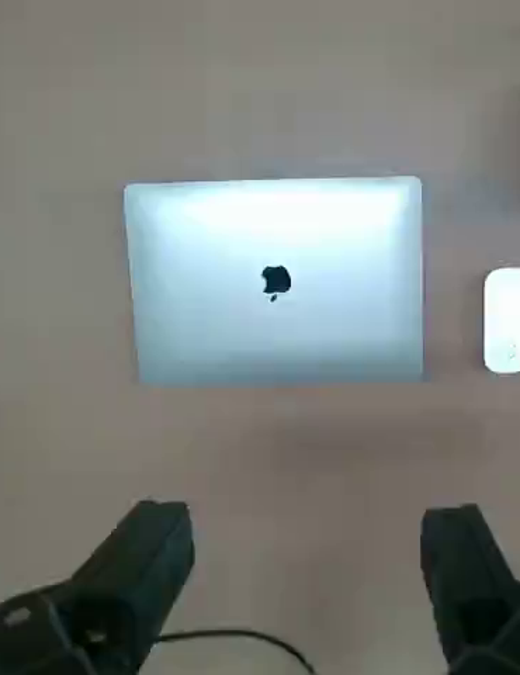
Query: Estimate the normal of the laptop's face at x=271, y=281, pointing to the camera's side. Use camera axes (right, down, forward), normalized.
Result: x=-0.14, y=0.16, z=-0.98
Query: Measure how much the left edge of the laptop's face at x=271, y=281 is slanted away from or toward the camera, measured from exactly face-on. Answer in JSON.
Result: {"direction": "away", "degrees": 7}
